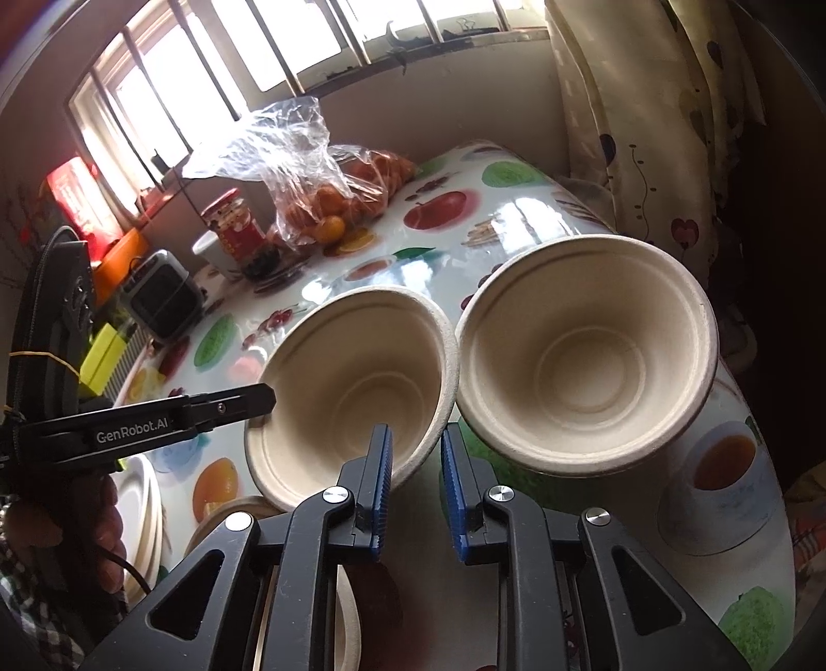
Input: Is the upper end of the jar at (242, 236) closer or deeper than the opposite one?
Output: closer
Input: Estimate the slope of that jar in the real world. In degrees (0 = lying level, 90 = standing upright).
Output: 88°
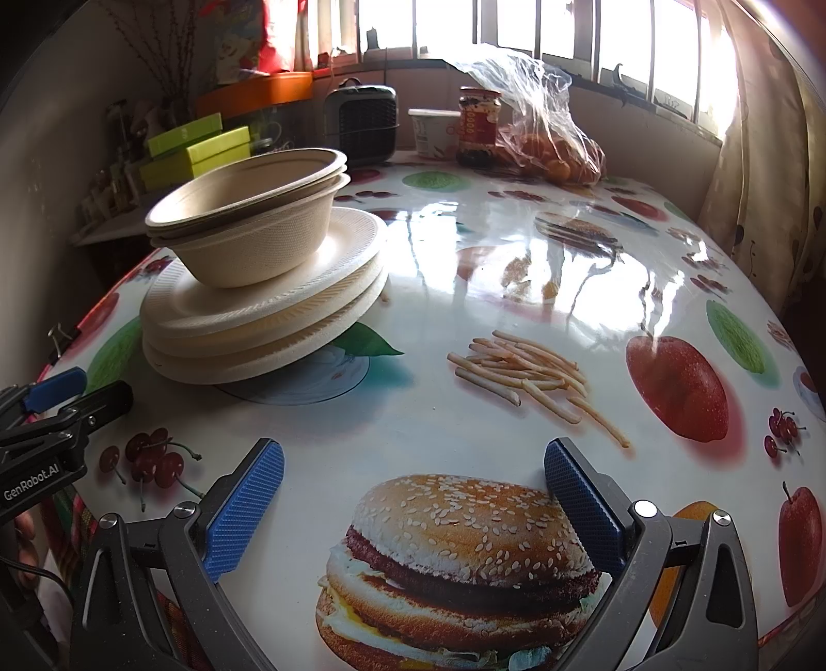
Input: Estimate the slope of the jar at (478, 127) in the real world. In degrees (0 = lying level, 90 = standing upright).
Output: 88°
